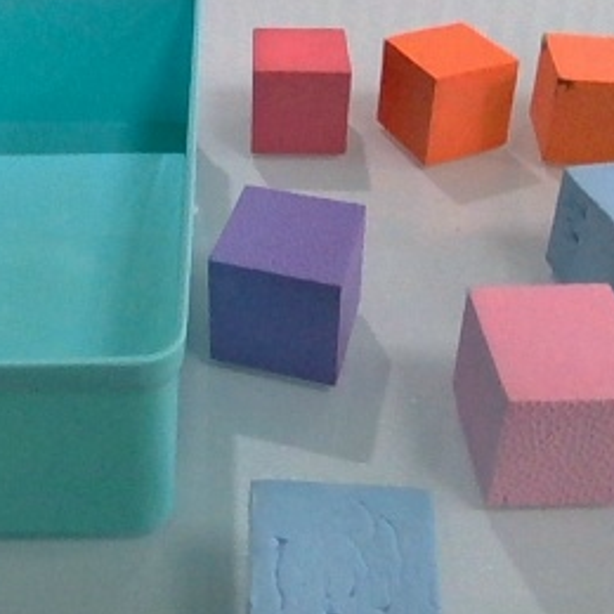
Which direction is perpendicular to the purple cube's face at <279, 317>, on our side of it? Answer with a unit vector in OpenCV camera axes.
(-0.21, 0.68, -0.70)
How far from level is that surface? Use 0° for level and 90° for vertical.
88°
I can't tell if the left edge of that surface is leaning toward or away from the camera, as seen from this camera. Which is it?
away from the camera
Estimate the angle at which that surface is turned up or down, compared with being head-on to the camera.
down by 45°
